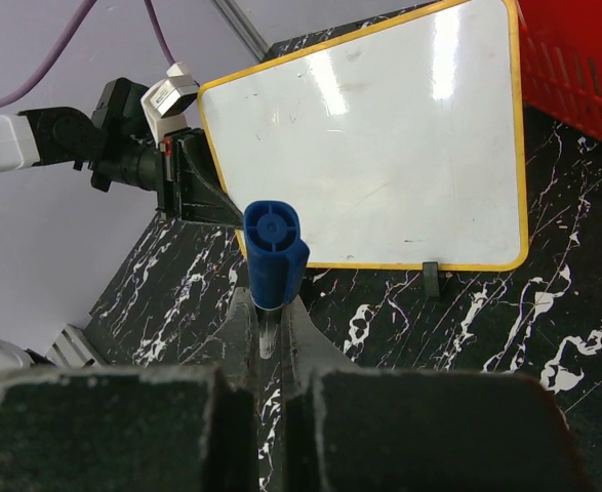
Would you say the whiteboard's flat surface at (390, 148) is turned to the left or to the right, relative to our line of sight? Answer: to the left
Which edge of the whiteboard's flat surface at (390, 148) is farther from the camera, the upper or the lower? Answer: the lower edge
